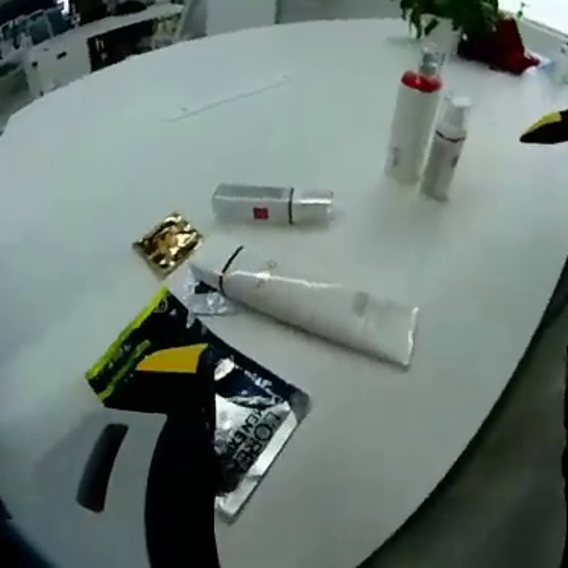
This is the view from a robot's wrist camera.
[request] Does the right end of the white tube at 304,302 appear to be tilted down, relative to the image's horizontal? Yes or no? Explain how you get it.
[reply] Ends: right 416,341; left 197,253
Result: Yes.
